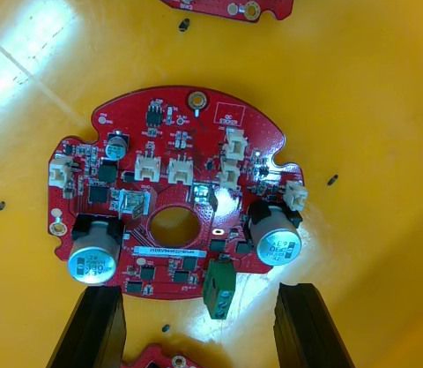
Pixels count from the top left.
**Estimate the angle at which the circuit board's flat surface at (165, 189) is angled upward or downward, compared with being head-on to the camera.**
Downward by 31 degrees.

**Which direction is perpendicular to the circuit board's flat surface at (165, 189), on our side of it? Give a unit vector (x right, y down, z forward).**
[0.12, 0.51, -0.85]

